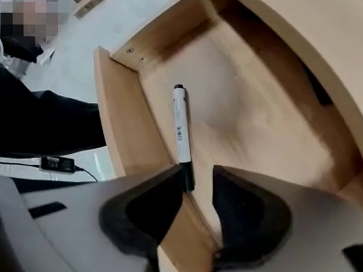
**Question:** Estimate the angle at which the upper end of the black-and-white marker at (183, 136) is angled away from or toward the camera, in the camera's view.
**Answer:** 2° toward

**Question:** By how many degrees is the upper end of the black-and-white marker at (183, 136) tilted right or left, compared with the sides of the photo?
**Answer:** 7° left

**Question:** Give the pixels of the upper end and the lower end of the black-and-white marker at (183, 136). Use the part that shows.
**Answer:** (177, 84) and (190, 191)

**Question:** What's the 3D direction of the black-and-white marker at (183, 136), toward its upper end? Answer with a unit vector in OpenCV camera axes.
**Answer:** [-0.12, -0.99, -0.02]

